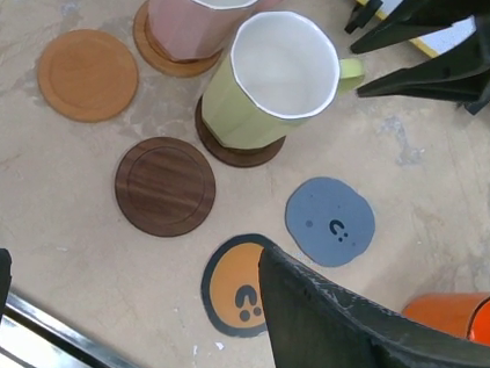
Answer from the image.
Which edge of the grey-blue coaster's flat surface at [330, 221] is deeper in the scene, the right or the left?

the right edge

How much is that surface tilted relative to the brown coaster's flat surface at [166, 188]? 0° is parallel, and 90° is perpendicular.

1 degree

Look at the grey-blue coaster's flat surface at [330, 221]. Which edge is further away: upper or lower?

the upper edge

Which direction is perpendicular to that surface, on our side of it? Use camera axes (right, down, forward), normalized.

x=0.35, y=-0.21, z=-0.91

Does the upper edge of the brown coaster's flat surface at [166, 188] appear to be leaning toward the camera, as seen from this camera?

no

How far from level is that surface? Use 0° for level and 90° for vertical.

1 degree

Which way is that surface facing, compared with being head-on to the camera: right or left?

right

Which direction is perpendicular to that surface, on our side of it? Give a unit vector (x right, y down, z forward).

x=0.34, y=-0.20, z=-0.92

